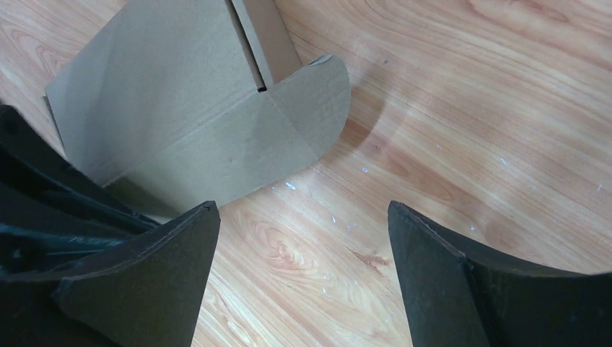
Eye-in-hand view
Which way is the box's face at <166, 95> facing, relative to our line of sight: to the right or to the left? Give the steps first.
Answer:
Normal (right, down, forward): [-0.43, 0.09, -0.90]
Result: left
